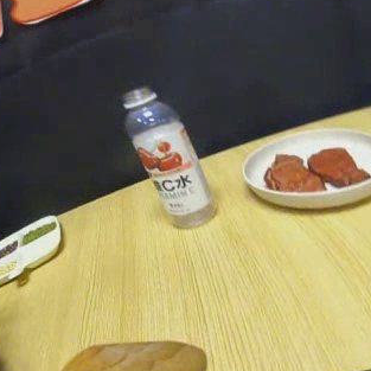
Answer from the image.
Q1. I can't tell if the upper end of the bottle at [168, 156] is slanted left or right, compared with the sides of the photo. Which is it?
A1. left

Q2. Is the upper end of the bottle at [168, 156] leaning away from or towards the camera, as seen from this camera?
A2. towards

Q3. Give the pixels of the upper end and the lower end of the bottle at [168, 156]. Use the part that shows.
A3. [135, 90] and [197, 224]

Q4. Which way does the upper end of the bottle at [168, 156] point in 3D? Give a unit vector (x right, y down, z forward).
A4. (-0.33, -0.90, -0.27)

